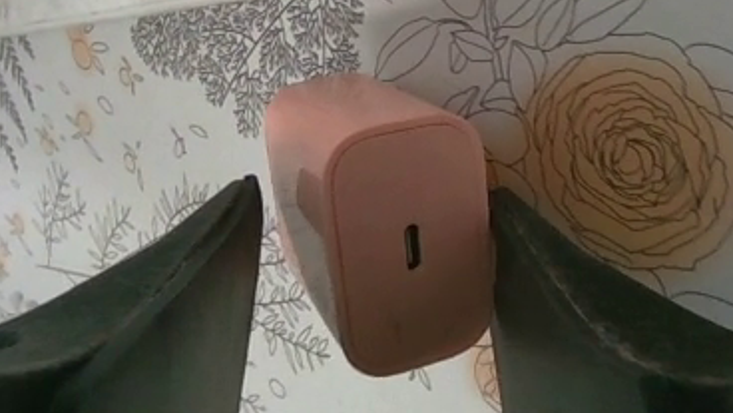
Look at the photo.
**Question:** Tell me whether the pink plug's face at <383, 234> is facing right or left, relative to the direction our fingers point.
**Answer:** Right

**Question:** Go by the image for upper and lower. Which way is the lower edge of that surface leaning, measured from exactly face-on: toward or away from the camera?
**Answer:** Away

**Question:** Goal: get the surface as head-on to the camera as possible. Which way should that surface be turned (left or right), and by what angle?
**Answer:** Turn it left by 18 deg

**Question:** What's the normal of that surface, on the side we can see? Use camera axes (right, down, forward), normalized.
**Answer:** [0.28, 0.32, -0.90]

